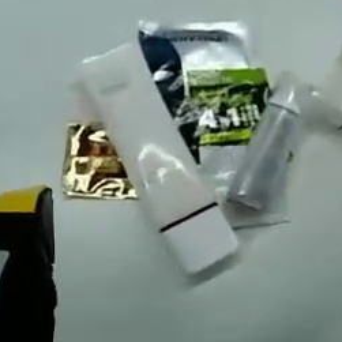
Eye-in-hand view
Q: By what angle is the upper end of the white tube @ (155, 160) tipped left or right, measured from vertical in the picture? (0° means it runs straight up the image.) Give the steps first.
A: Ends: upper (107, 51); lower (211, 265)
Result: Left by 26 degrees
